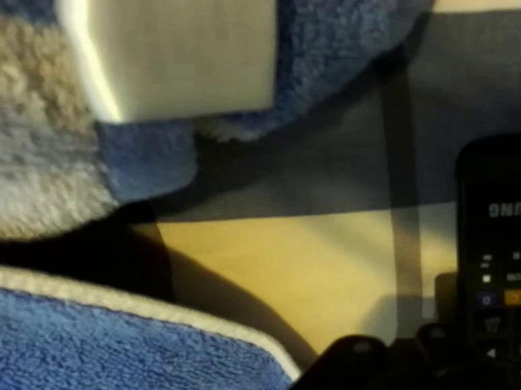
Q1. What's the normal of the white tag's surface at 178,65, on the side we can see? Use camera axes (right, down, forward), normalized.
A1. [0.28, 0.39, -0.88]

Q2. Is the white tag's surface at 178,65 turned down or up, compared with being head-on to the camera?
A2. Down

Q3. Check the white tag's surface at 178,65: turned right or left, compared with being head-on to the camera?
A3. Right

